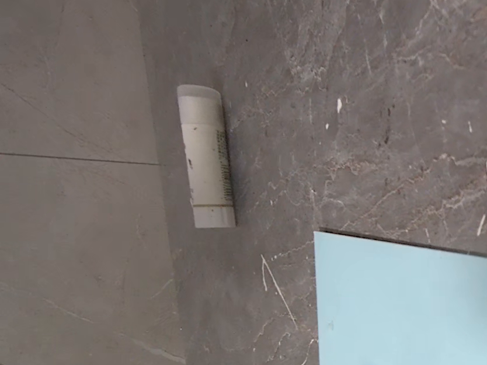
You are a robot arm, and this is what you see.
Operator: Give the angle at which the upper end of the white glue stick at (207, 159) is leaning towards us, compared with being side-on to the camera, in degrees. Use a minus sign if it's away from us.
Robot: -7
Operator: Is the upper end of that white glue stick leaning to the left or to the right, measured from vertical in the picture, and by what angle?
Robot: Left by 7 degrees
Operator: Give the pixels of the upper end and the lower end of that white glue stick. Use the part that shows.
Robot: (198, 85) and (215, 227)
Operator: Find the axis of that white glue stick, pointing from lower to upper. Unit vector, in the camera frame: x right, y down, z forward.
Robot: x=-0.04, y=-1.00, z=0.08
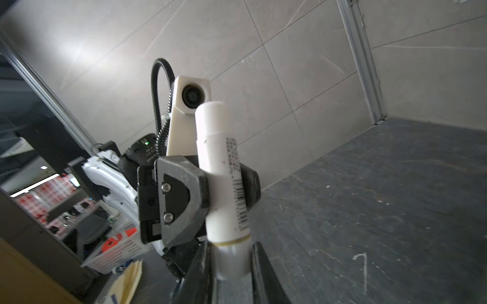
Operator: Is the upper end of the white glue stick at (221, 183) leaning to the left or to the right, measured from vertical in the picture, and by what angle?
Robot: Left by 8 degrees
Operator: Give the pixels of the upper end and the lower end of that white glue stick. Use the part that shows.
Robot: (209, 101) and (235, 278)
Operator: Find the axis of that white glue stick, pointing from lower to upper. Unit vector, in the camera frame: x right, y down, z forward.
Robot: x=-0.19, y=-0.96, z=0.20
